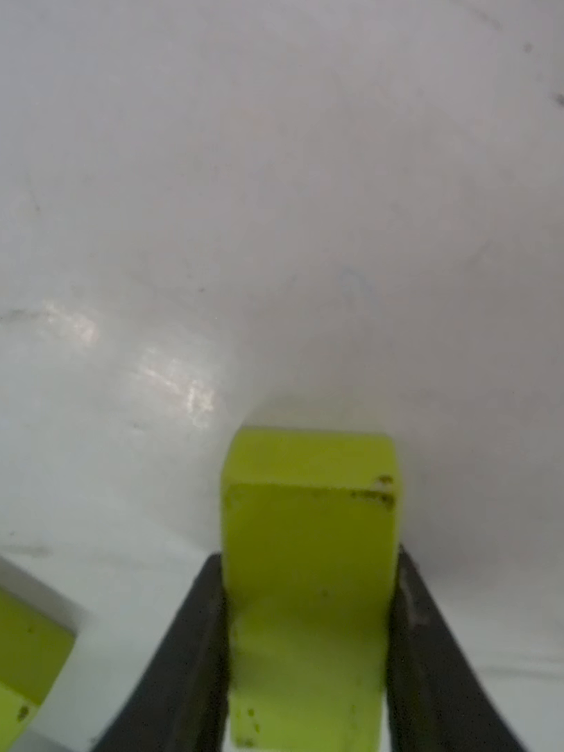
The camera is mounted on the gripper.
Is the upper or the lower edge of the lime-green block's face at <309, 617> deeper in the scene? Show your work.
Normal (right, down, forward): [-0.13, 0.41, -0.90]
Result: lower
